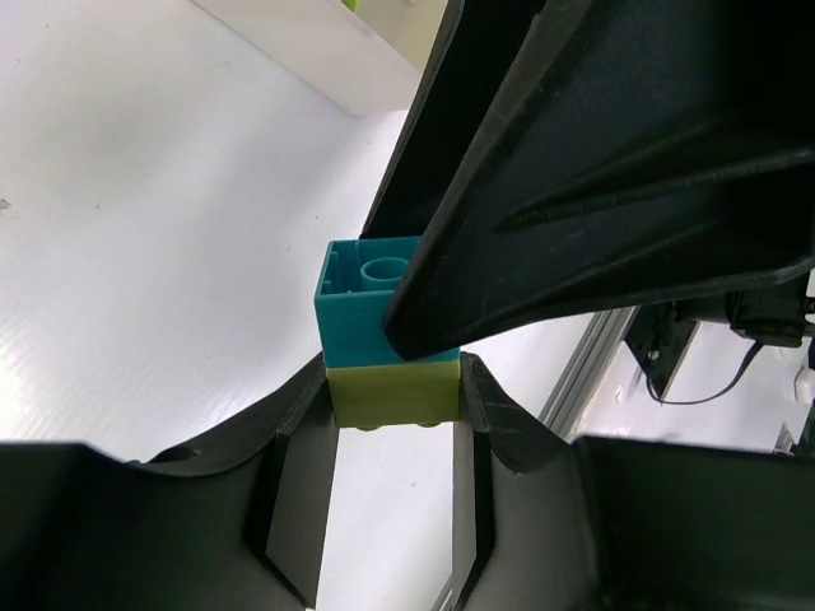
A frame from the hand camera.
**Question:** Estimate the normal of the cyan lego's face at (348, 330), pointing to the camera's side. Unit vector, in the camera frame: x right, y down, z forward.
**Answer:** (-0.03, 0.50, -0.87)

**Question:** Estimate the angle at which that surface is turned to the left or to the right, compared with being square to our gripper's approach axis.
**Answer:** 1 deg left

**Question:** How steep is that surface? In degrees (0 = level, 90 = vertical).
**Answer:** 42 deg

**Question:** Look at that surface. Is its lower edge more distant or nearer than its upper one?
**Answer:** More distant

